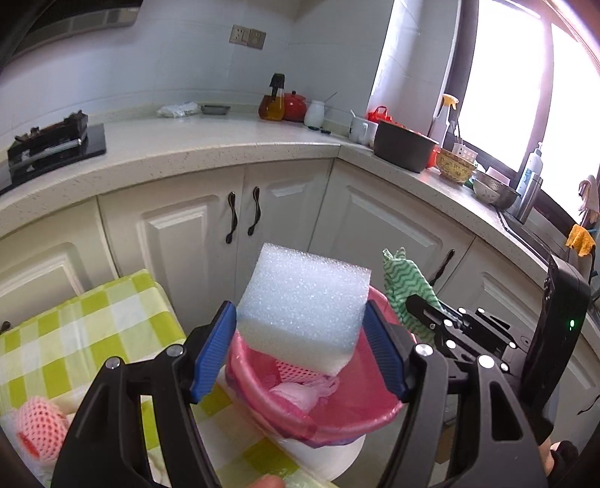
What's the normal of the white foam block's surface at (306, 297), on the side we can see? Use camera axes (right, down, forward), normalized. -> (-0.03, -0.55, -0.83)
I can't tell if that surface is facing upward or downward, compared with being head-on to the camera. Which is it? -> Up.
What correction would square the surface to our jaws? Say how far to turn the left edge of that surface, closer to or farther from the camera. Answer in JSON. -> {"turn": "closer", "degrees": 3}
